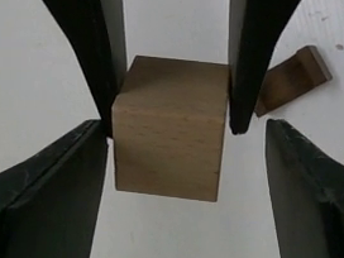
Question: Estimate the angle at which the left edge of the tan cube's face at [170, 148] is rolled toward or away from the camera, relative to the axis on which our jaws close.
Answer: Away by 6°

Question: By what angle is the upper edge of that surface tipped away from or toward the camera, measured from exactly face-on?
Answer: Toward by 37°

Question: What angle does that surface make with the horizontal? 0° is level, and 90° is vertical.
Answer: 29°

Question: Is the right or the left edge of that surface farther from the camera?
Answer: Left

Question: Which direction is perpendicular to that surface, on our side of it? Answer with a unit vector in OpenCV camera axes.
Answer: (-0.16, 0.57, -0.81)

